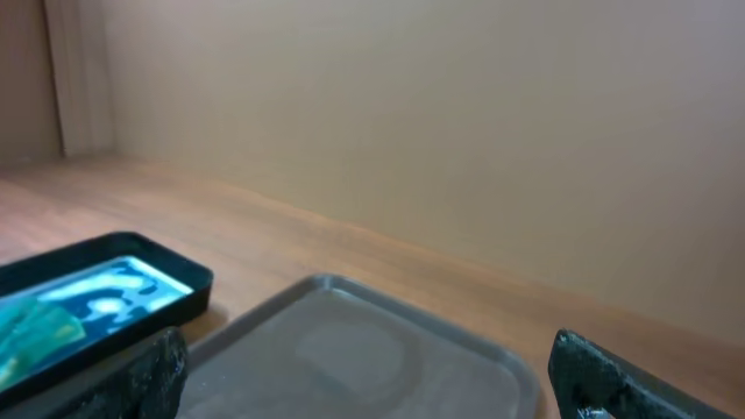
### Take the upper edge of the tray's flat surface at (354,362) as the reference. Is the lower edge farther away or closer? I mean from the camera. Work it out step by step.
Normal (right, down, forward): x=0.14, y=-0.92, z=-0.36
Result: Closer

